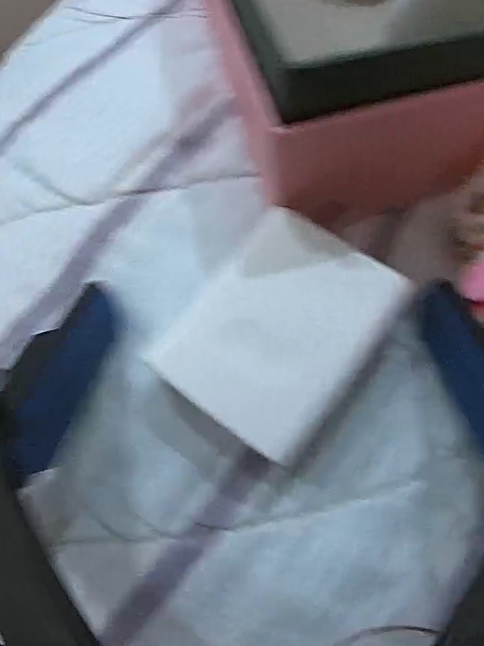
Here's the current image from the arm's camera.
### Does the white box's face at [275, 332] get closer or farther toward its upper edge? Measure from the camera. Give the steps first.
Normal (right, down, forward): [-0.08, -0.33, -0.94]
Result: farther

